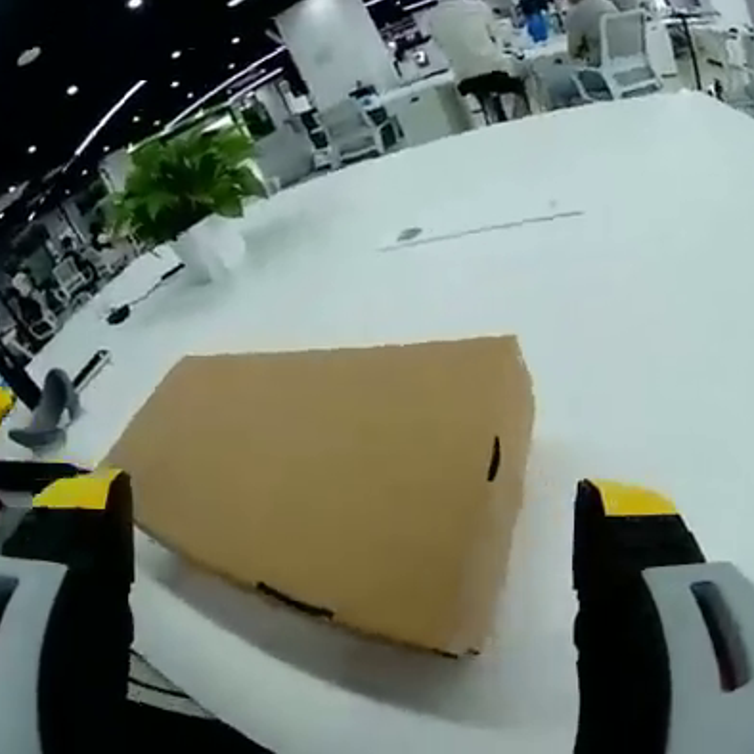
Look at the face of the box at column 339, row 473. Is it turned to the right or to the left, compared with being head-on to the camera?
Left
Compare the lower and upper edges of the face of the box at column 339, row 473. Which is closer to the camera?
Lower
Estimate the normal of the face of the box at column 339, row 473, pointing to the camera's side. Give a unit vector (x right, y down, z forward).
x=-0.38, y=-0.68, z=-0.63
